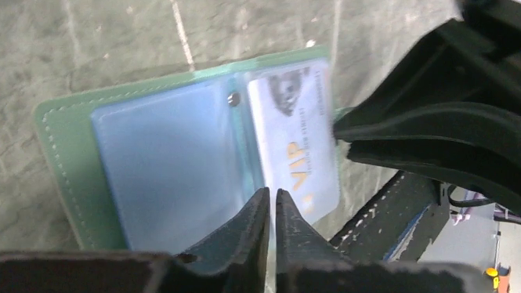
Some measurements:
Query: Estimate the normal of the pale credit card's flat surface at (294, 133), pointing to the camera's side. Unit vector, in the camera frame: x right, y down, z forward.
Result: x=0.64, y=0.12, z=-0.76
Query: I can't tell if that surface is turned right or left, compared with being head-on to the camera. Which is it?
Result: Right.
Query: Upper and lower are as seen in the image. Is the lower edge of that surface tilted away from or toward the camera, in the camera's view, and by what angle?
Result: 8 degrees away.
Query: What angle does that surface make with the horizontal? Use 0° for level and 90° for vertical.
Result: 4 degrees.
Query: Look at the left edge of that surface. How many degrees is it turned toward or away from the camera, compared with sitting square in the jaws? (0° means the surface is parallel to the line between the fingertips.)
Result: 44 degrees toward.
